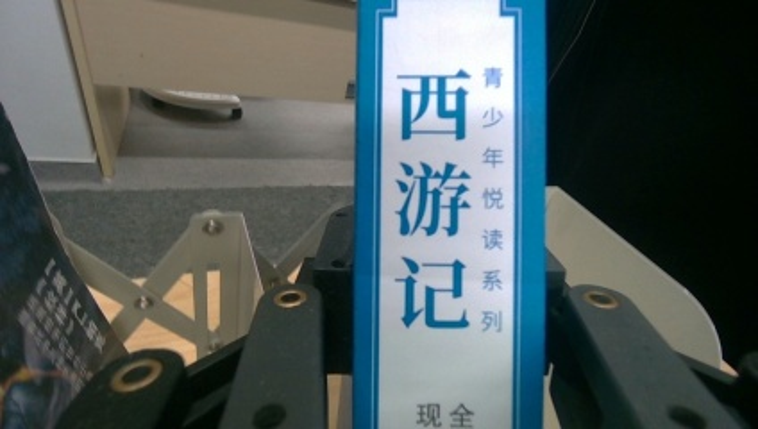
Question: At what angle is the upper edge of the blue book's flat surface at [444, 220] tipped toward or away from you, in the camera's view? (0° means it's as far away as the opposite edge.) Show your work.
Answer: Normal (right, down, forward): (-0.03, 0.02, -1.00)
Result: toward by 2°

